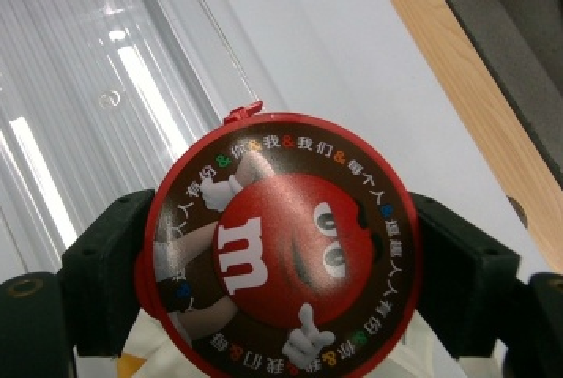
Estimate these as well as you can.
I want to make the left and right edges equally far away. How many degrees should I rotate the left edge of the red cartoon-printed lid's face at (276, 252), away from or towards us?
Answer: Turn it 8 degrees away from us.
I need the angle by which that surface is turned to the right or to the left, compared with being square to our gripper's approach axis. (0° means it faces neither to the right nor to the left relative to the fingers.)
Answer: 2 degrees right.
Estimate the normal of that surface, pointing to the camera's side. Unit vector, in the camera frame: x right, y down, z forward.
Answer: x=0.15, y=-0.07, z=-0.99
